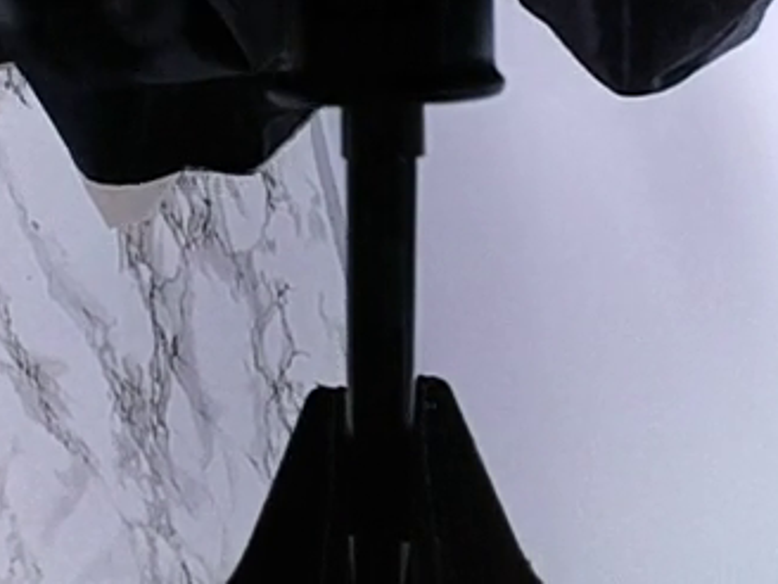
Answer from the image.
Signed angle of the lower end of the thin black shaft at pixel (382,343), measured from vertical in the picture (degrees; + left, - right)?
1
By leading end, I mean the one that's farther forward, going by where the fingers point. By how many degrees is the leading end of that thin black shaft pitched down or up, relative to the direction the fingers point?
53° up.
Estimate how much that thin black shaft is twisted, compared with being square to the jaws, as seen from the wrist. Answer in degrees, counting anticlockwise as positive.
-2
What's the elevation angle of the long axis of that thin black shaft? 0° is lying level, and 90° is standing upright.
19°.
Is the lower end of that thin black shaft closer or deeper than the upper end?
Deeper.
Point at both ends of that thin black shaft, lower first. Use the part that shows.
(377,583) and (385,103)
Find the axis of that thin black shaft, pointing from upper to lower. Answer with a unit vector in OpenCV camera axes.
(-0.02, 0.99, 0.15)
